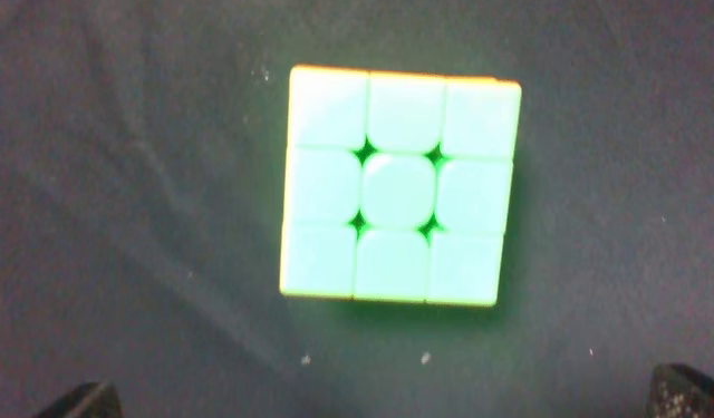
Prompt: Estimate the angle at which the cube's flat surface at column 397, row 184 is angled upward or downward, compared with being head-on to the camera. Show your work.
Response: Normal (right, down, forward): x=0.07, y=0.16, z=-0.99
Result: downward by 7°

